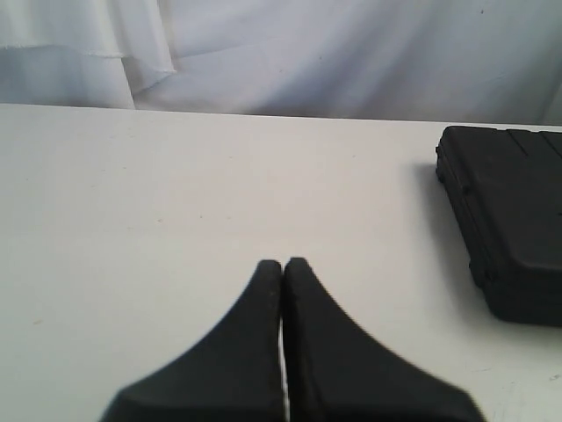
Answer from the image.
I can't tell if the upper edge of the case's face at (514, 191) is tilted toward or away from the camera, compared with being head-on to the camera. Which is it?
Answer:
away
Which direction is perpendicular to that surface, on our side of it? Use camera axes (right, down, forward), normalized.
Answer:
(0.02, -0.81, -0.58)
